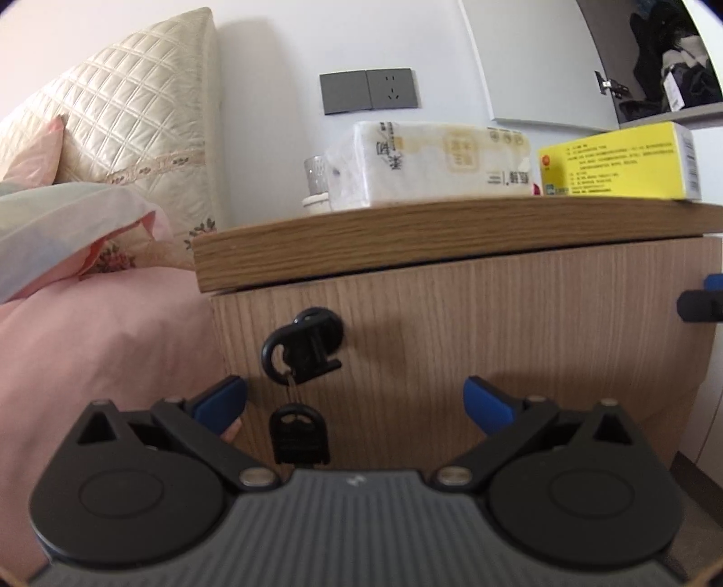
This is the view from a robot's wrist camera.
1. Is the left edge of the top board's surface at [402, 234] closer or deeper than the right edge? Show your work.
Normal (right, down, forward): x=0.08, y=0.24, z=-0.97
Result: Closer.
